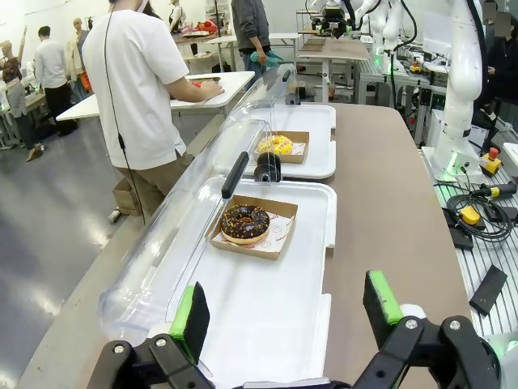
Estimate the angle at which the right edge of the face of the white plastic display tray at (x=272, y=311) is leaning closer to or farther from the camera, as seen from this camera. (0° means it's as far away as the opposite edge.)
2° closer
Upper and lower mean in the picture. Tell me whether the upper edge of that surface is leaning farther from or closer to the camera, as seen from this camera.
Farther
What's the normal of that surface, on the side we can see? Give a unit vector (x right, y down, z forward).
[-0.07, -0.79, -0.61]
